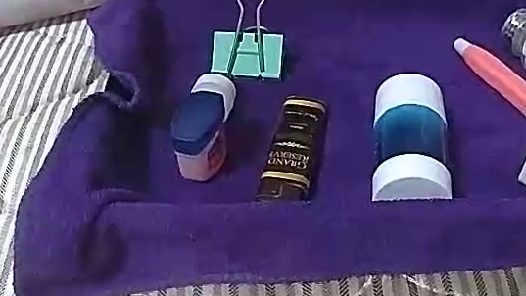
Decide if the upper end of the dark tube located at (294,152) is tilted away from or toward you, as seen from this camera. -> Away
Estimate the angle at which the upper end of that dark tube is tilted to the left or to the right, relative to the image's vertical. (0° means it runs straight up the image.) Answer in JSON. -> {"direction": "right", "degrees": 17}
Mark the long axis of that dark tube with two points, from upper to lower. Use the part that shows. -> (310,98) and (278,206)
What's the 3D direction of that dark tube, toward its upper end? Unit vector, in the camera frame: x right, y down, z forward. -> x=0.24, y=-0.67, z=0.70
